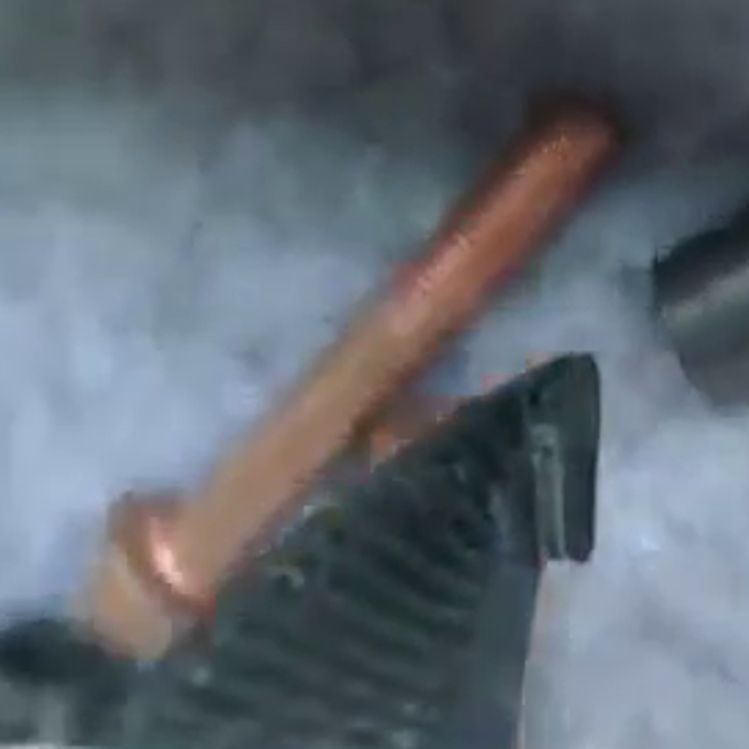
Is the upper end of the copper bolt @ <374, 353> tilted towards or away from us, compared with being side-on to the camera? Towards
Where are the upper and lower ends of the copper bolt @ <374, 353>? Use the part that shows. <604, 112> and <104, 638>
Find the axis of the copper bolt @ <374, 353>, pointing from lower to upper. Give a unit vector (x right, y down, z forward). x=0.58, y=-0.63, z=-0.52
